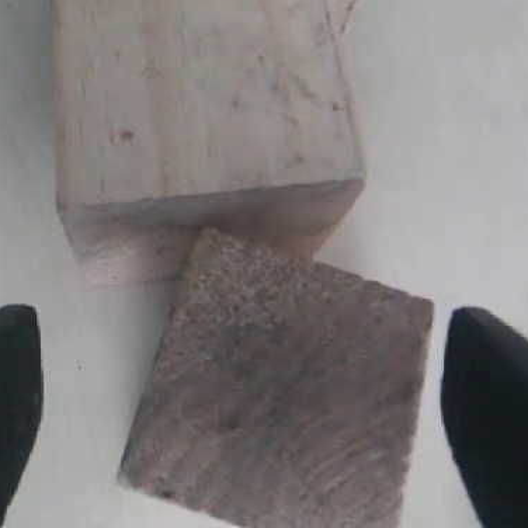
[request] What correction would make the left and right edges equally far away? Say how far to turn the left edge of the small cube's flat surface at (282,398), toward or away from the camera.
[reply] Turn it 4 degrees away from the camera
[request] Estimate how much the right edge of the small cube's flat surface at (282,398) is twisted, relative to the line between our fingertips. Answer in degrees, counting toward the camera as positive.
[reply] 0
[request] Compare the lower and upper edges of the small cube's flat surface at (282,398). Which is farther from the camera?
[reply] Upper
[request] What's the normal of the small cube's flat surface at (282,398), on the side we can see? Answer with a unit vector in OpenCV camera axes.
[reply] (0.05, -0.31, -0.95)
